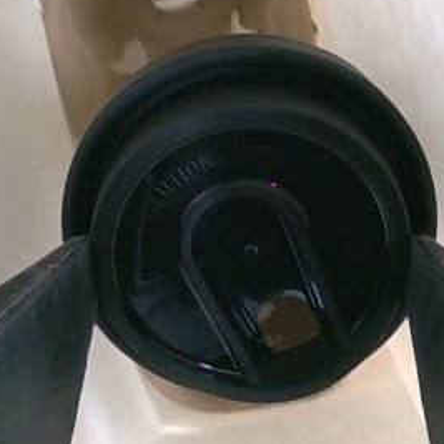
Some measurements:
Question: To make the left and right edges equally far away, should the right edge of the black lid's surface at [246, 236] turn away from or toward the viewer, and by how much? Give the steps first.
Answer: Normal (right, down, forward): x=0.00, y=0.34, z=-0.94
Result: Turn it toward the viewer by 2°.

